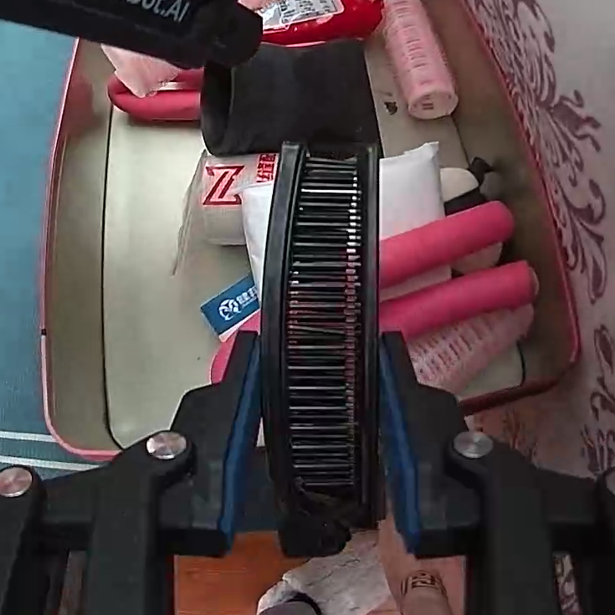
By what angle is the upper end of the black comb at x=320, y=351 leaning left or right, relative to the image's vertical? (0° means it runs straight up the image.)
0°.
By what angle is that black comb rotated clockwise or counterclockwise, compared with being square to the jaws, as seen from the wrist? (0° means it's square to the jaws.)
0°.
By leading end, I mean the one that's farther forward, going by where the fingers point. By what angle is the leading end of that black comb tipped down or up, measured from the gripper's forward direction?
62° up.
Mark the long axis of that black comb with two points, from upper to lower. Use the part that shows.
x=319, y=144 and x=321, y=556
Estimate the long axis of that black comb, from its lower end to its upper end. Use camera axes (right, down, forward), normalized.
(0.00, -1.00, 0.06)
